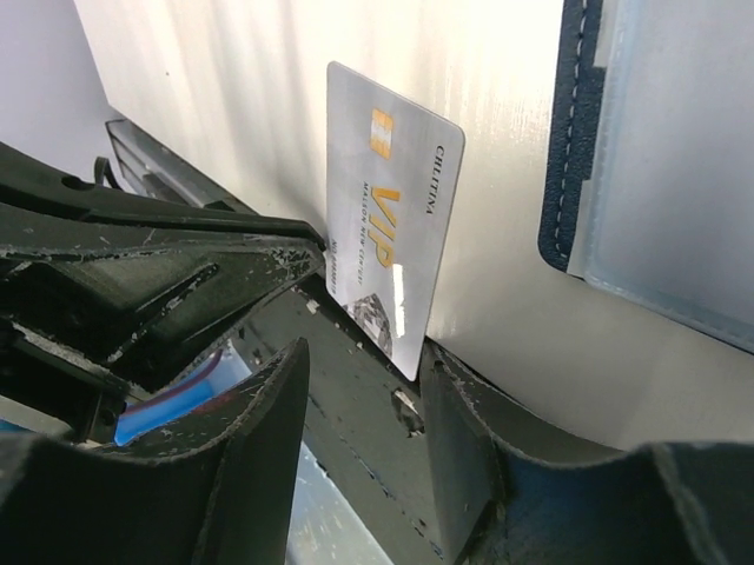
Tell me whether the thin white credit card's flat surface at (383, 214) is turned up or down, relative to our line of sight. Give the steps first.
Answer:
Normal (right, down, forward): x=-0.81, y=0.34, z=-0.48
Result: down
